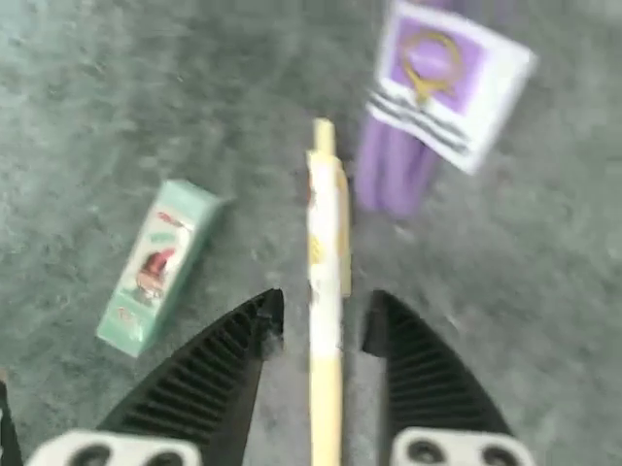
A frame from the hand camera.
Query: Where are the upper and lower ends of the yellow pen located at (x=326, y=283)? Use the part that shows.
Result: (x=327, y=118) and (x=326, y=465)
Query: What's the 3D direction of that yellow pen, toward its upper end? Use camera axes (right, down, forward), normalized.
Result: x=0.00, y=-0.99, z=-0.11
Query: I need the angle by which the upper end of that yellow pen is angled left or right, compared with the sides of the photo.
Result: 0 degrees.
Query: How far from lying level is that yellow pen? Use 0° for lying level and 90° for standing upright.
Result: 1 degree.
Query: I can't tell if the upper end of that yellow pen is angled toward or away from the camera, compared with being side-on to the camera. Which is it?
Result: Toward.
